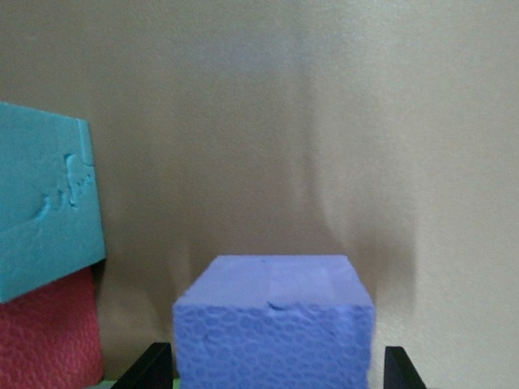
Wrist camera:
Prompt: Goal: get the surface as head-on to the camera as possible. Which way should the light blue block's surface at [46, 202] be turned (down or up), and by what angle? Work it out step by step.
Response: Normal (right, down, forward): x=0.99, y=-0.06, z=-0.13
Result: Turn it down by 7 degrees

